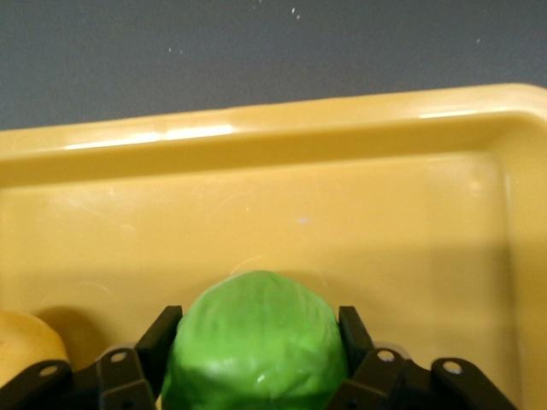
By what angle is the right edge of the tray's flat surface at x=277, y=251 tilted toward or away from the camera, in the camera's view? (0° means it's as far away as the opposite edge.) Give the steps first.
Normal (right, down, forward): (-0.08, -0.03, -1.00)
Result: Toward by 4 deg.
